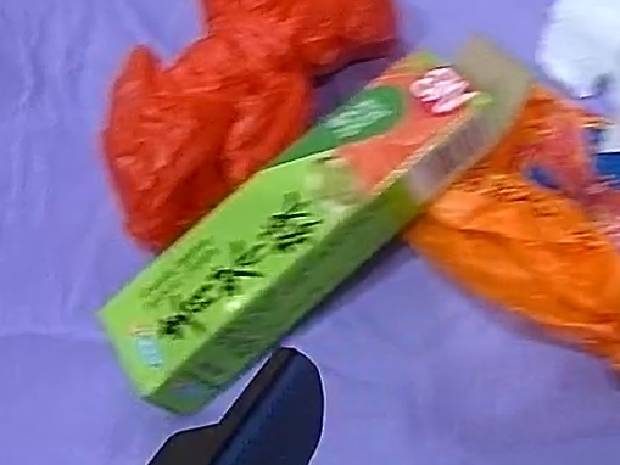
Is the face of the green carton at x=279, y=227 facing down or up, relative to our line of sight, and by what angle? 30 deg up
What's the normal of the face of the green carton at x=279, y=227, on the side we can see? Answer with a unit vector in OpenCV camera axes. x=-0.41, y=-0.44, z=-0.80
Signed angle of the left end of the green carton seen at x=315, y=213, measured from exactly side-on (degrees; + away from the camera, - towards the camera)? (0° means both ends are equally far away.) 2
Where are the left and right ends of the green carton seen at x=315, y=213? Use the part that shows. x=129, y=381 and x=510, y=51
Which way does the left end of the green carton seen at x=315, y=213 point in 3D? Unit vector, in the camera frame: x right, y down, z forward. x=-0.76, y=0.65, z=0.05
